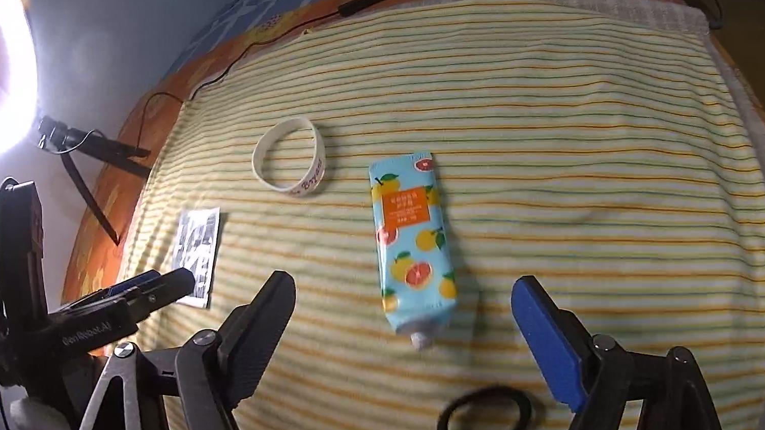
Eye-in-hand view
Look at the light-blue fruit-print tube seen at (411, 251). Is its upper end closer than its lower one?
No.

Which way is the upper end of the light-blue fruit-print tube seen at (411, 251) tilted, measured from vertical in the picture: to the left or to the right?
To the left.

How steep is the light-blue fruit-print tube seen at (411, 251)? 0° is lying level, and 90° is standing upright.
3°.

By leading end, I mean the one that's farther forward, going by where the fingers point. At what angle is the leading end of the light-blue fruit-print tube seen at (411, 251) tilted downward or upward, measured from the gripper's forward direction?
Upward by 40°.

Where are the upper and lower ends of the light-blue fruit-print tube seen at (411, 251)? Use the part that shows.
(395, 154) and (427, 347)

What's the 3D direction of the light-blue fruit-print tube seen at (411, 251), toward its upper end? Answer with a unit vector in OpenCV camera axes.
(-0.10, -0.86, 0.51)

